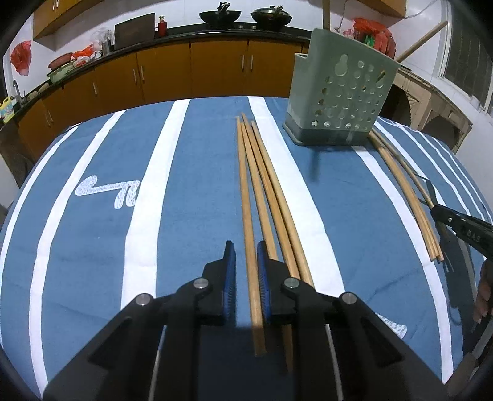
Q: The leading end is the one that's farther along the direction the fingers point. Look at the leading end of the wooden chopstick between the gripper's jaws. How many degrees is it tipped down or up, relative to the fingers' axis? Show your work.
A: Ends: upper 238,116; lower 259,356
Axis, lower to upper (right, down, forward): (-0.07, -0.77, 0.63)
Fingers: (-0.01, -0.26, 0.97)
Result: 36° up
